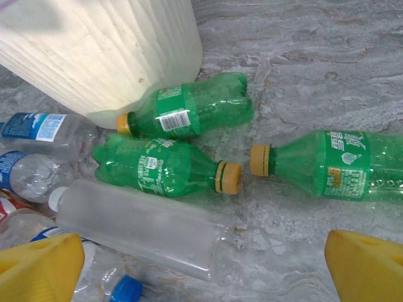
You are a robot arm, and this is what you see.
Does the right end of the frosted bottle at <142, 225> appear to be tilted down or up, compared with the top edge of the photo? down
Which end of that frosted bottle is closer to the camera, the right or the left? right
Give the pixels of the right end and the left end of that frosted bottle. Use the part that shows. <227, 251> and <50, 196>
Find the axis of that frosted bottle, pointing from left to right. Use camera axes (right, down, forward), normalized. (0.93, 0.16, -0.34)
